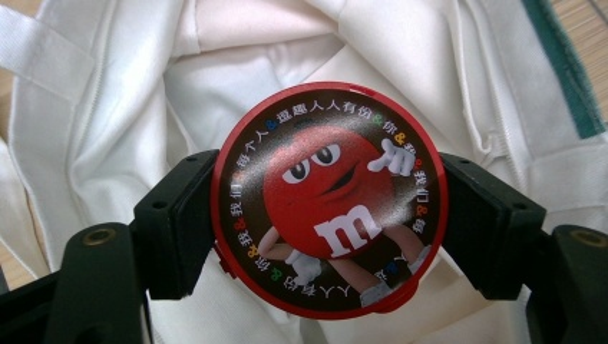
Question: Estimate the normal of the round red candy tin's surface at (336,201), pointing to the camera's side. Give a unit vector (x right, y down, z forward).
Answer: [0.01, -0.10, -1.00]

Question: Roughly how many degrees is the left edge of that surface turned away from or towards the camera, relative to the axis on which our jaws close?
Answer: 1° towards the camera

